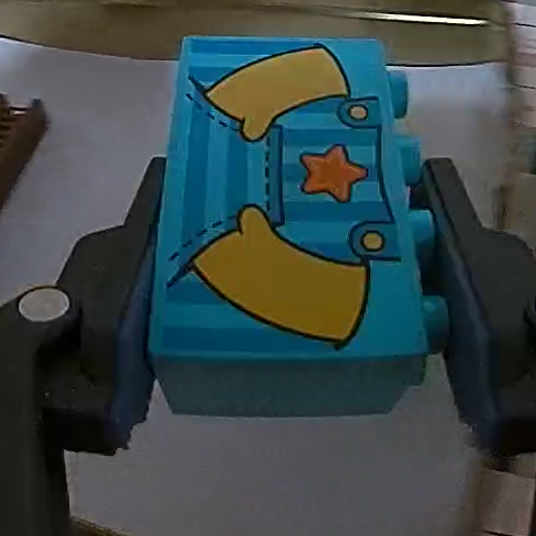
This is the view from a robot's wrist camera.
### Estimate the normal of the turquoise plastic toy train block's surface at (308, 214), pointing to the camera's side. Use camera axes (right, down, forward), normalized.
[-0.03, -0.45, -0.89]

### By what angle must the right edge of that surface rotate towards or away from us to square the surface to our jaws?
0 deg

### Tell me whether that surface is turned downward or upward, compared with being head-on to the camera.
up

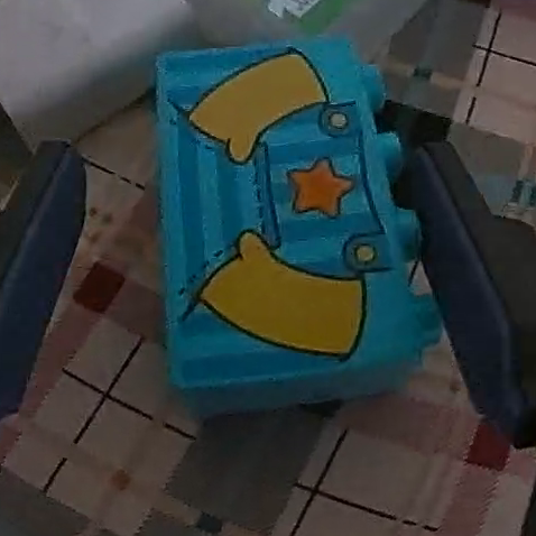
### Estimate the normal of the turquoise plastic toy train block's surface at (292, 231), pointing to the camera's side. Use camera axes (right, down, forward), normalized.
[-0.01, -0.34, -0.94]

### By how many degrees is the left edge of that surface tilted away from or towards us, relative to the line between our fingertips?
away by 3 deg

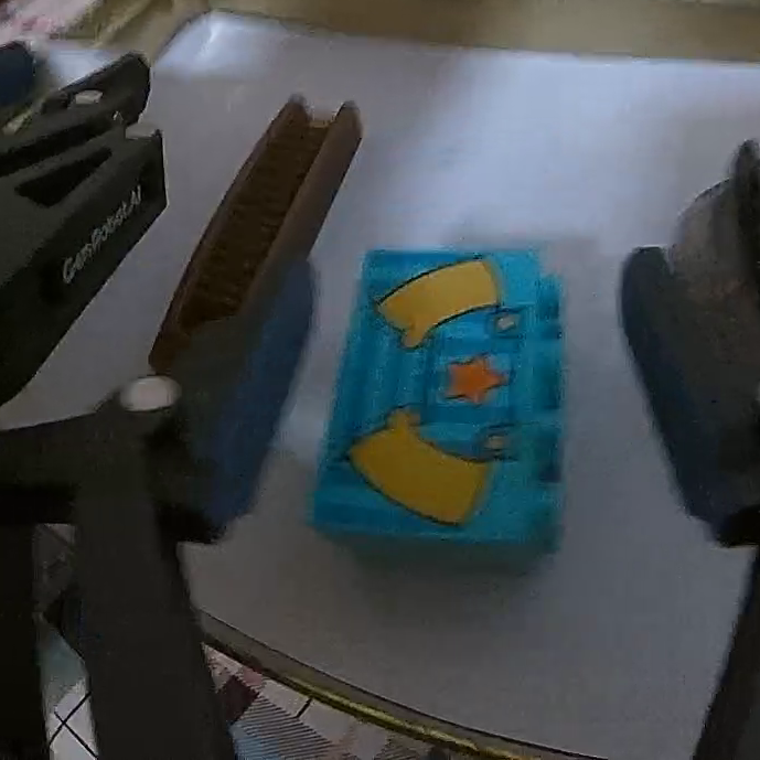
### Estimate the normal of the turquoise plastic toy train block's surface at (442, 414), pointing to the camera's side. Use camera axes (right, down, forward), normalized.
[-0.21, -0.45, -0.87]

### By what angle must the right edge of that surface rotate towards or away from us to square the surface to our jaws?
turn it away from us by 7 deg

